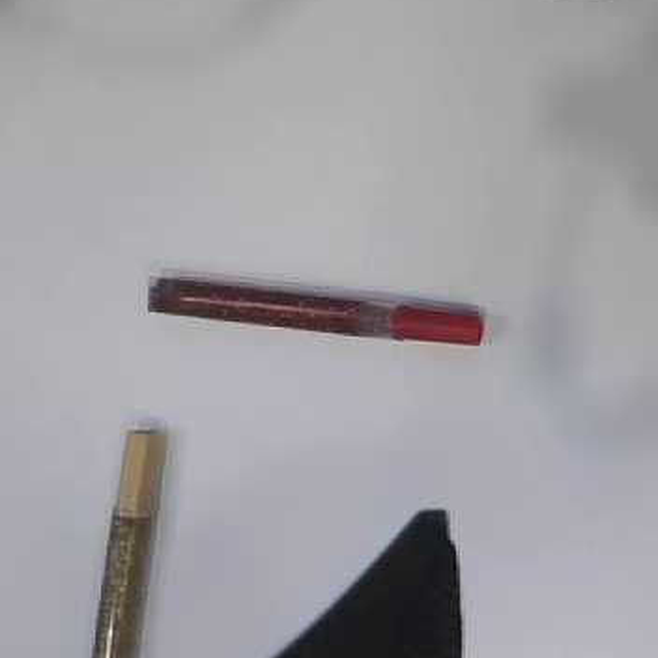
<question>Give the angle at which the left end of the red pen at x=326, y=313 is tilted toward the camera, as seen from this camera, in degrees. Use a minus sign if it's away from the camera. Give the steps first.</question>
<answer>Ends: left x=149, y=294; right x=483, y=329
Axis, right to left (right, down, forward): (-0.92, -0.10, 0.37)
Result: -23</answer>
